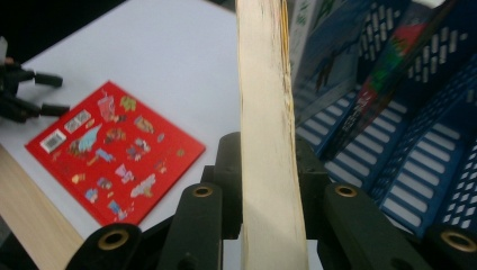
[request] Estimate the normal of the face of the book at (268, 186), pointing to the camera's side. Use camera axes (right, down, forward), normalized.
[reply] x=-0.04, y=-0.34, z=-0.94
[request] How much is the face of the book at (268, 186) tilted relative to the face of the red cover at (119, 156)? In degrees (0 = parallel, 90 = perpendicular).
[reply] 9°
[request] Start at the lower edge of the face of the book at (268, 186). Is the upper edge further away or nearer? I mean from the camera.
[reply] further away
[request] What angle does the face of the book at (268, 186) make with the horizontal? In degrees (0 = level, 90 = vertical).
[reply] 12°
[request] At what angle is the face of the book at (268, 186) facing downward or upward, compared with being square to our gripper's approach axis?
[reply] up by 38°
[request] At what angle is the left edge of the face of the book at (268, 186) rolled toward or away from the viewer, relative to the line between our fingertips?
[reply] away by 3°
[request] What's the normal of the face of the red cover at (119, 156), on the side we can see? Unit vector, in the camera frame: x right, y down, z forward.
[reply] x=-0.05, y=-0.48, z=-0.87
